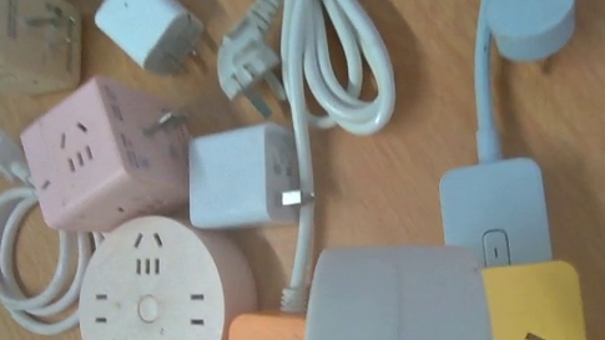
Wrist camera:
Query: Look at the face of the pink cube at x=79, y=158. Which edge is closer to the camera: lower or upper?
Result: lower
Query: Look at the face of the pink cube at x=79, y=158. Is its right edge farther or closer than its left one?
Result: closer
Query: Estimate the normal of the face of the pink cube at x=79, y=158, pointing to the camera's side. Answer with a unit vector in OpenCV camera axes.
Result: x=-0.48, y=-0.17, z=-0.86
